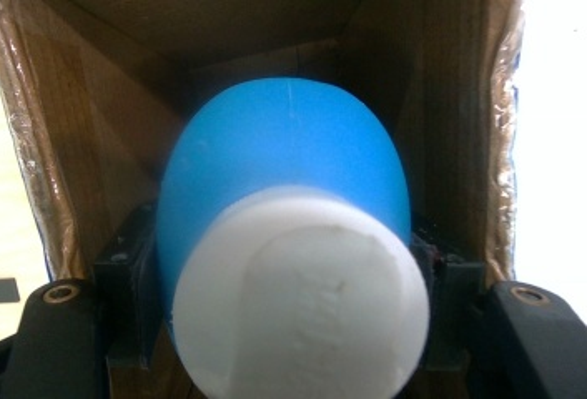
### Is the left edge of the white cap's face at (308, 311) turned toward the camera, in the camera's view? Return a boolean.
True

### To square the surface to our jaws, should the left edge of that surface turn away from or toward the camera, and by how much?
Turn it toward the camera by 3°.

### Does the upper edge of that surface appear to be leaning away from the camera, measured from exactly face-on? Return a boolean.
False

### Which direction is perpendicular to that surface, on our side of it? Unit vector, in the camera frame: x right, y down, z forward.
x=0.10, y=0.12, z=-0.99

